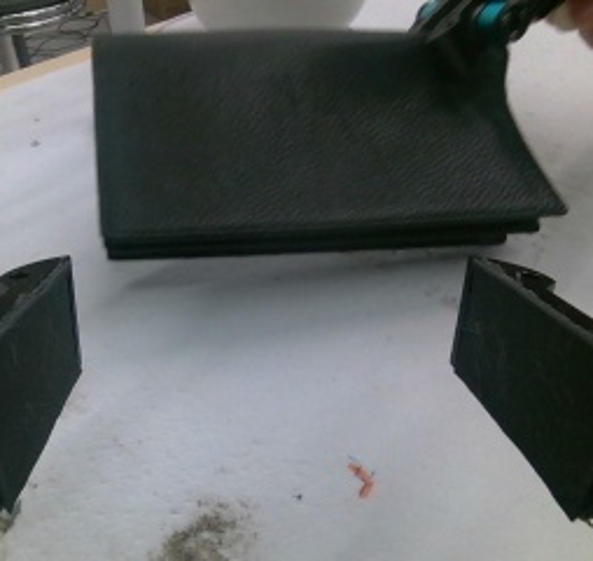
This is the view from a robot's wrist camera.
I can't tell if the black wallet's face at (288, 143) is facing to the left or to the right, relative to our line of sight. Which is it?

Right.

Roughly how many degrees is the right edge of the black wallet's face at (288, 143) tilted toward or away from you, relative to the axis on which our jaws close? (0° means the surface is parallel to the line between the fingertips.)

3 deg away.

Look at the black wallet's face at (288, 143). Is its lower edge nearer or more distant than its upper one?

Nearer.

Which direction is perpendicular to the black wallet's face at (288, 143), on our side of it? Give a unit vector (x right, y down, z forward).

x=0.18, y=-0.47, z=-0.86

